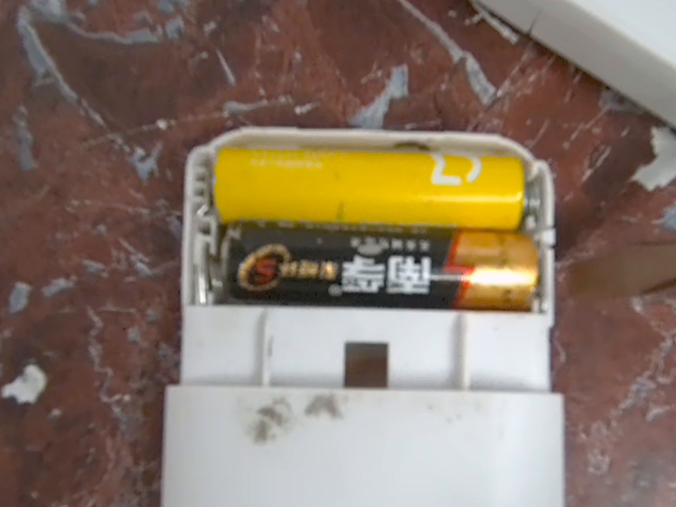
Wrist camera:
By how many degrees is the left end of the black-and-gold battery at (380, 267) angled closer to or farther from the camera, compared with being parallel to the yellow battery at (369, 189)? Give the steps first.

Ends: left (222, 260); right (538, 274)
Axis, right to left (right, down, forward): x=-1.00, y=-0.04, z=0.03
Other ends: left (213, 180); right (524, 198)
Other axis, right to left: x=-1.00, y=-0.05, z=0.05
Result: 1 deg closer to the camera

